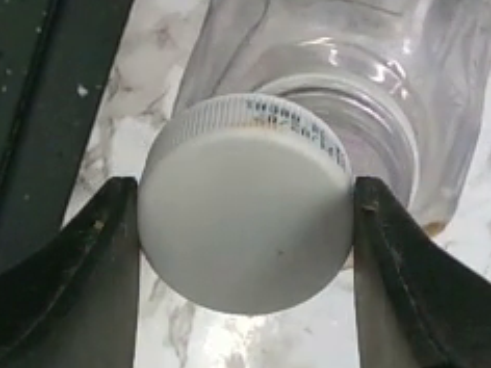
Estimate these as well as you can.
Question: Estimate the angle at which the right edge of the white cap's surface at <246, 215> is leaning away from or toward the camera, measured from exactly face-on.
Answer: 3° toward.

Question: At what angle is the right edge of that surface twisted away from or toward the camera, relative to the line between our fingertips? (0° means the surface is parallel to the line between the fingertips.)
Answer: 1° toward.

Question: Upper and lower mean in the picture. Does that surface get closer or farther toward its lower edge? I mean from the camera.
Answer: Farther.

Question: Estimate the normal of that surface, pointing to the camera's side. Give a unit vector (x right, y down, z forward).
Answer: [-0.05, 0.51, -0.86]

